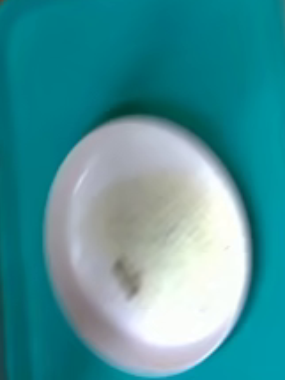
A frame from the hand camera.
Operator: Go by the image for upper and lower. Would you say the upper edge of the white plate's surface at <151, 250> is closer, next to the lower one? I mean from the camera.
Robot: Yes.
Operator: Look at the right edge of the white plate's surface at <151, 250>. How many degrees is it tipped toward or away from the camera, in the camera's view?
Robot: Toward the camera by 36°.
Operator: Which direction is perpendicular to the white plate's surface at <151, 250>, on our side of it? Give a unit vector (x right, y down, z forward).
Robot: x=-0.59, y=0.12, z=-0.80
